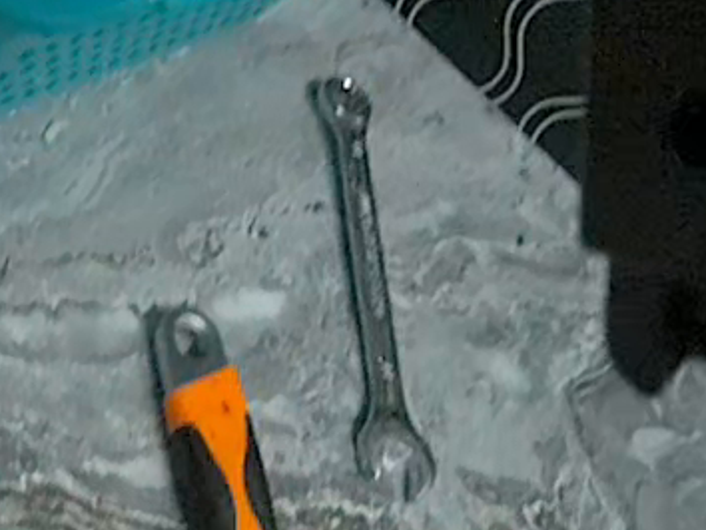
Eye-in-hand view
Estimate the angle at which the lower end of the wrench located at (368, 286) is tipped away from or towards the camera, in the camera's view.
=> Towards by 36 degrees
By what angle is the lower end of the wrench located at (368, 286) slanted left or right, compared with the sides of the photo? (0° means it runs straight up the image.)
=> Right by 7 degrees
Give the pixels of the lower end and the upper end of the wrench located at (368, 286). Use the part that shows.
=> (395, 500) and (340, 75)
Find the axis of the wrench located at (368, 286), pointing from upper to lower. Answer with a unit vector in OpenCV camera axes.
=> [0.10, 0.80, -0.59]
